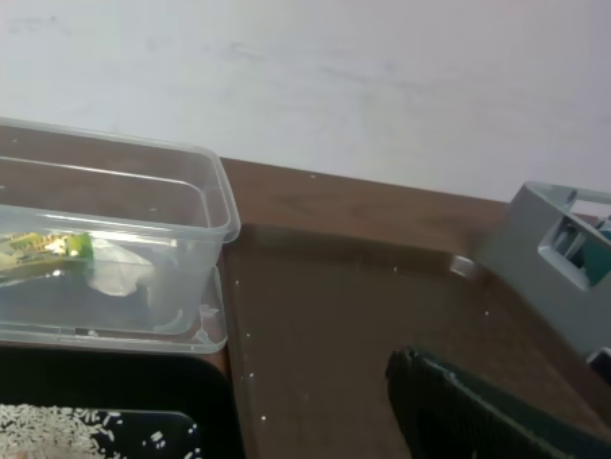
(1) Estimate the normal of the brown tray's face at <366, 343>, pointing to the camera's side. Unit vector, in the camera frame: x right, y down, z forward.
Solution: x=0.31, y=-0.82, z=-0.48
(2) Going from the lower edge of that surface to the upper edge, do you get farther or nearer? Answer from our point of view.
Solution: Farther.
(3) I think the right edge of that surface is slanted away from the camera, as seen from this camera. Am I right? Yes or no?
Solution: Yes.
